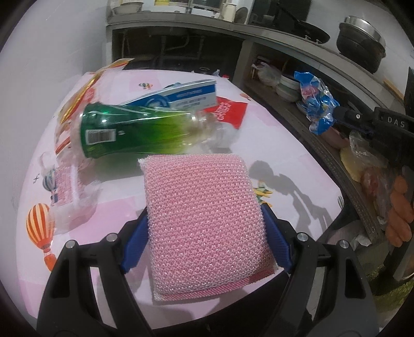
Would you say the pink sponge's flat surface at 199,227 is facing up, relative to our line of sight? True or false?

True.

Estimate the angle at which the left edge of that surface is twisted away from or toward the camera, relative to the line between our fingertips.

6° toward.

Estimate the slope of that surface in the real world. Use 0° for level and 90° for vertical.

11°.

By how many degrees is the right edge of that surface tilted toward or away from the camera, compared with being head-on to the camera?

4° away.

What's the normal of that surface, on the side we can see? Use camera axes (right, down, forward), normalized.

(0.11, -0.50, -0.86)

